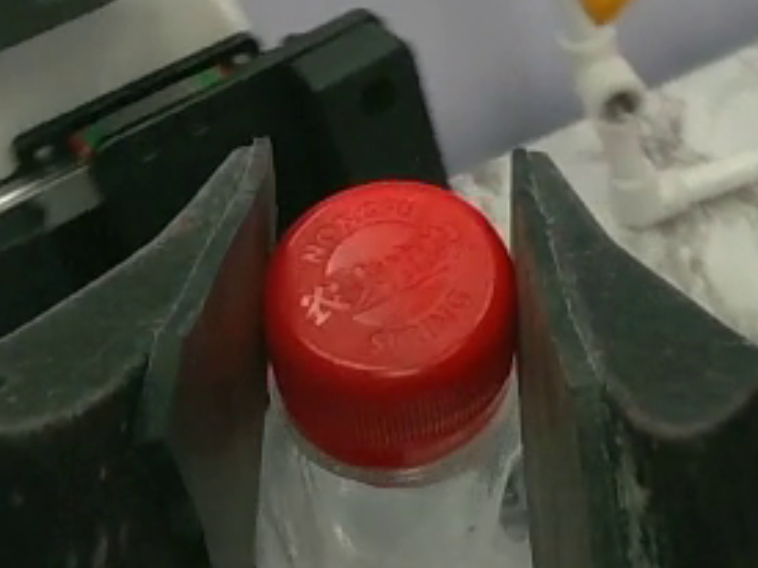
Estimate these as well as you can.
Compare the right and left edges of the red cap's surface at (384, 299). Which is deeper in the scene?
left
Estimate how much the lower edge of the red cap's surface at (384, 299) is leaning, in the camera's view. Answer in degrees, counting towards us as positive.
34
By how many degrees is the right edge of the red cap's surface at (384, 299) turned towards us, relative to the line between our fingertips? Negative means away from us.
9
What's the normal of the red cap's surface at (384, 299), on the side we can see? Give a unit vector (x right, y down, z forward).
x=-0.22, y=-0.56, z=-0.80
